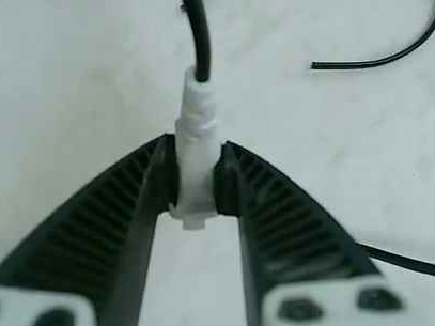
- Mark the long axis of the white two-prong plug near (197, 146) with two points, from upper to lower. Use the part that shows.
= (201, 67) and (193, 229)
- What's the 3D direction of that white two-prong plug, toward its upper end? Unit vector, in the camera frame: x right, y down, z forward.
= [0.06, -0.83, -0.56]
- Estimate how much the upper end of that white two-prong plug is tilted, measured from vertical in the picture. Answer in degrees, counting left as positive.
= -3
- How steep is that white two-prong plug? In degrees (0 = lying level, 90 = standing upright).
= 51 degrees
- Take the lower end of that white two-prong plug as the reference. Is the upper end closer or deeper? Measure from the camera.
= Closer
